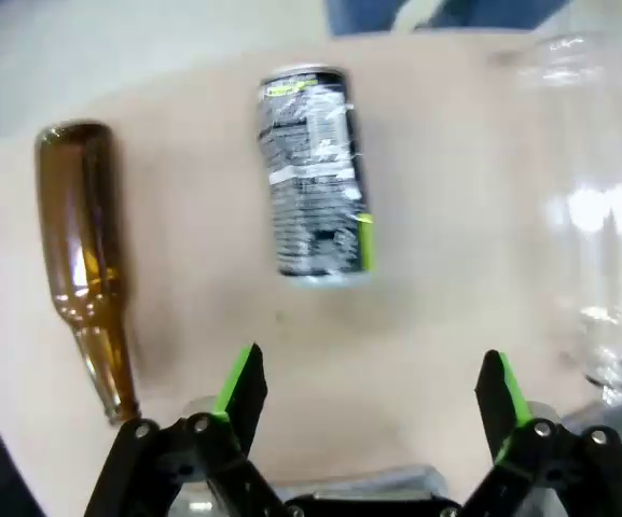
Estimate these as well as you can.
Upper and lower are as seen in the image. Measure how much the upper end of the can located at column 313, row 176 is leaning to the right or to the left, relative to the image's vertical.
To the left by 7 degrees

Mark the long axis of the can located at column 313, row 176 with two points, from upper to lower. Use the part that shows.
column 300, row 66 and column 327, row 287

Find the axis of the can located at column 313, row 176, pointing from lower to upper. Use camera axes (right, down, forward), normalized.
x=-0.13, y=-0.99, z=-0.10

